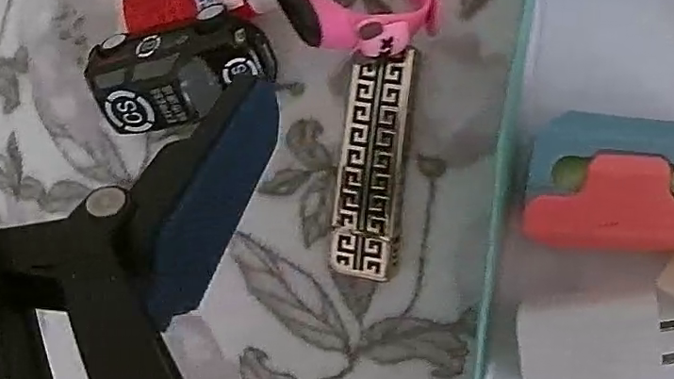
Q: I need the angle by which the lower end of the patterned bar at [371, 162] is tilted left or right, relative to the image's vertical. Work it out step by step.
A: Ends: lower [358, 280]; upper [386, 43]
Result: left by 7 degrees
